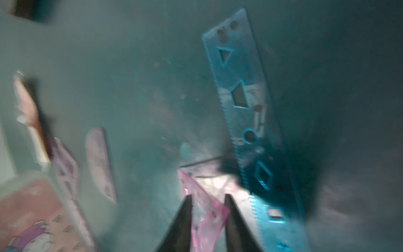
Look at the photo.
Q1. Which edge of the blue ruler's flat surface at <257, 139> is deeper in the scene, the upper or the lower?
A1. Lower.

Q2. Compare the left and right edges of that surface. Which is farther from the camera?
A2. Left.

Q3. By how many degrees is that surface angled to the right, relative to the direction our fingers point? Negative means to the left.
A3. -29

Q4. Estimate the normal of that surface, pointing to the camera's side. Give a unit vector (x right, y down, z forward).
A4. (-0.50, 0.19, -0.85)

